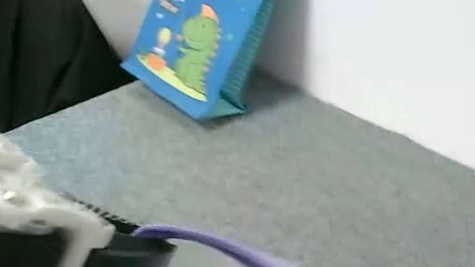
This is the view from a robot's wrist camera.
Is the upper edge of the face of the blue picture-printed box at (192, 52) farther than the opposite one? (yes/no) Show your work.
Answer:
Normal (right, down, forward): [-0.65, -0.18, -0.73]
Result: Yes.
